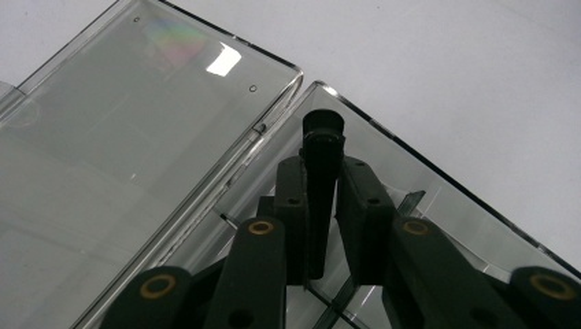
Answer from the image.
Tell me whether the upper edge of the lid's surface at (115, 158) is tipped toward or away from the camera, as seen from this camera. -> away
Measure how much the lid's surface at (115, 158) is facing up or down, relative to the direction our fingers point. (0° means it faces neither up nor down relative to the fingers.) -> 29 deg up
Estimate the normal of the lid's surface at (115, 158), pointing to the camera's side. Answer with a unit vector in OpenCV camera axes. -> (0.04, -0.21, -0.98)
